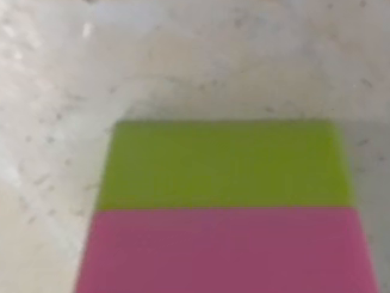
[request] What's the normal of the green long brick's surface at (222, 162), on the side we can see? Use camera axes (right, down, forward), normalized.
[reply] [-0.01, -0.83, -0.56]
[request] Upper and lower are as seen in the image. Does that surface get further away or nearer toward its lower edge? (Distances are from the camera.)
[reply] nearer
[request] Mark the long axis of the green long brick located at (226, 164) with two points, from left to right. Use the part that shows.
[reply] (98, 162) and (353, 167)
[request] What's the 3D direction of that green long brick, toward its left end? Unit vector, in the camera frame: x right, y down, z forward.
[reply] [-1.00, -0.02, 0.06]
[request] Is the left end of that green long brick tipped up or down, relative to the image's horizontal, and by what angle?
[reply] up by 1°
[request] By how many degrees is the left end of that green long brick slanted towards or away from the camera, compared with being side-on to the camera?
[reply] away by 1°
